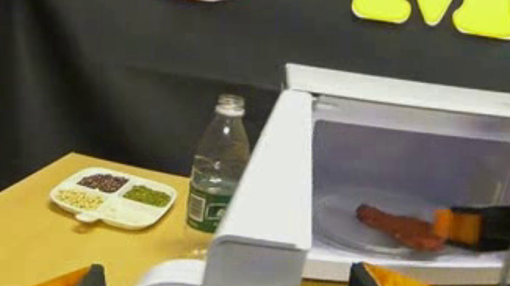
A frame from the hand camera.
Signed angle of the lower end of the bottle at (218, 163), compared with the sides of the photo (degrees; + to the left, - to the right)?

14

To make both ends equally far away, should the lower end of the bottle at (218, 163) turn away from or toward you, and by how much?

Turn it toward me by 8 degrees.

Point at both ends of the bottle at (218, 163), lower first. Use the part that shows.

(201, 232) and (235, 95)

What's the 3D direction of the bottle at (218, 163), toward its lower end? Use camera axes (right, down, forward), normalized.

x=-0.21, y=0.97, z=0.07

